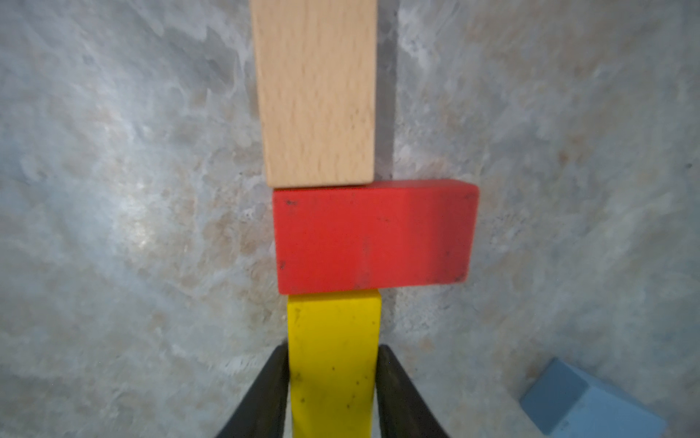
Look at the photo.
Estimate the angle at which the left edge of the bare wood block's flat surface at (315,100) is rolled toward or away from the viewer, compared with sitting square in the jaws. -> 7 degrees toward
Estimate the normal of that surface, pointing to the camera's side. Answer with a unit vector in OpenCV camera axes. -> [0.17, 0.26, -0.95]
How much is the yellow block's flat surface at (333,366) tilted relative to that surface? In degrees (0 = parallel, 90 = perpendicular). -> 1 degree
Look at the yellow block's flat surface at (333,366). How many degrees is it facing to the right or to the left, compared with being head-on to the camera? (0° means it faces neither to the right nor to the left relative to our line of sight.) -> 7 degrees right
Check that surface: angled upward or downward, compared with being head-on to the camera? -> down
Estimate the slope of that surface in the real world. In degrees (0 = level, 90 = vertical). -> 3 degrees
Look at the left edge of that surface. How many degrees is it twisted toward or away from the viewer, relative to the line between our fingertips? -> 5 degrees toward
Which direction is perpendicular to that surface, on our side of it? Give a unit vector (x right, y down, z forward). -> [0.15, 0.26, -0.95]
